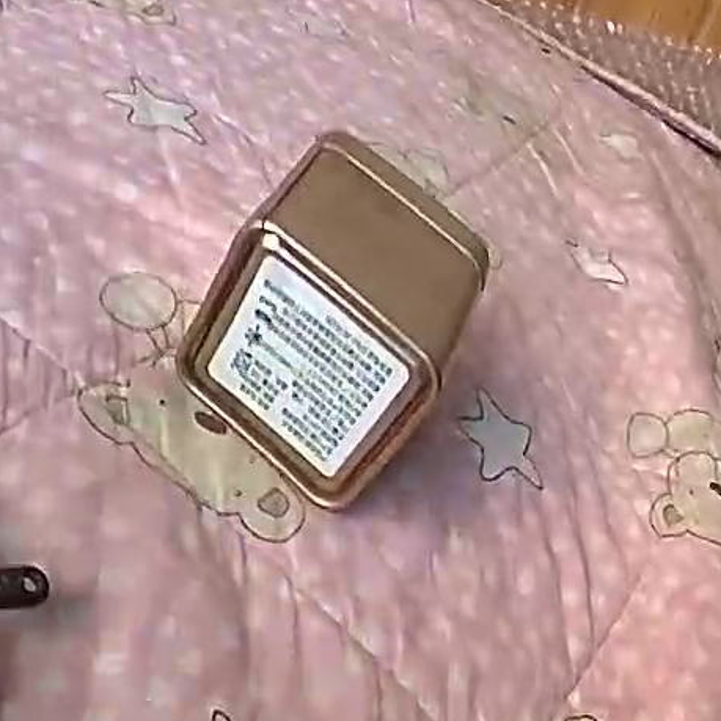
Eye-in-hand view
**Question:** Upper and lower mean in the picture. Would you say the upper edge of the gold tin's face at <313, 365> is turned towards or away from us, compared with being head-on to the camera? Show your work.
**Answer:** Normal (right, down, forward): [-0.32, 0.48, -0.82]
Result: Towards

